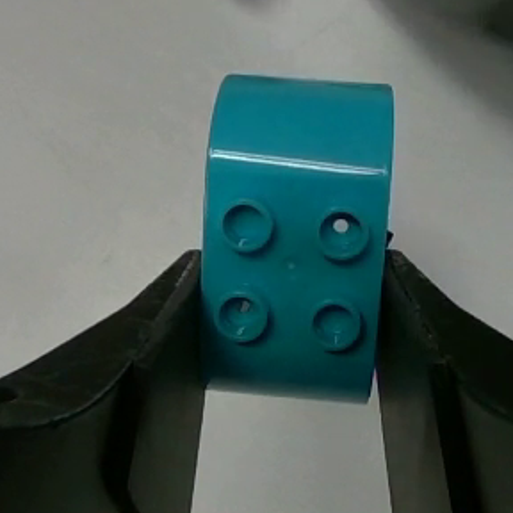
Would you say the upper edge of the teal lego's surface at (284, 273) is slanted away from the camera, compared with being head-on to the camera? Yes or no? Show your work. Normal (right, down, forward): [-0.14, 0.27, -0.95]
Result: No
